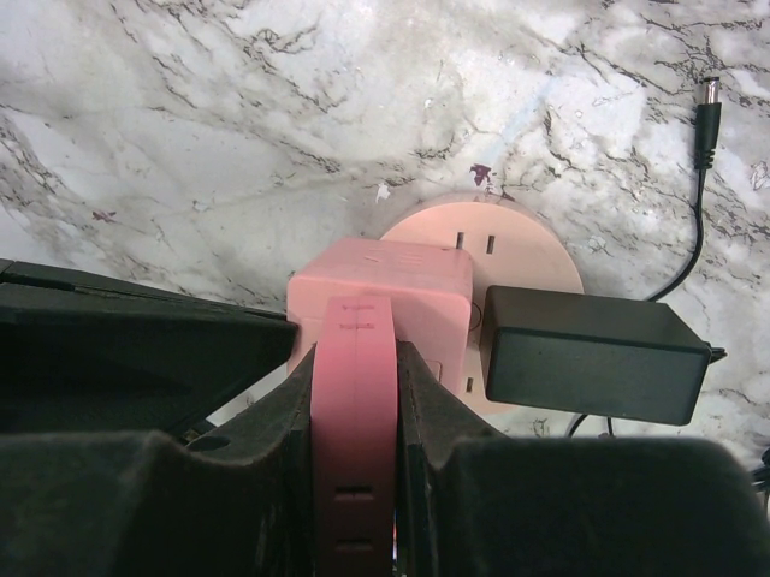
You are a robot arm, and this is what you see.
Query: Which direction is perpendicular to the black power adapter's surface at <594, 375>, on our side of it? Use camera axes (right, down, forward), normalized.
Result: [-0.18, 0.33, -0.93]
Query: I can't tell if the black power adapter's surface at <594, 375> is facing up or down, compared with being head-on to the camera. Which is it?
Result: down
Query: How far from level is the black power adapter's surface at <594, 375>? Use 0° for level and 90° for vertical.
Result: 1°
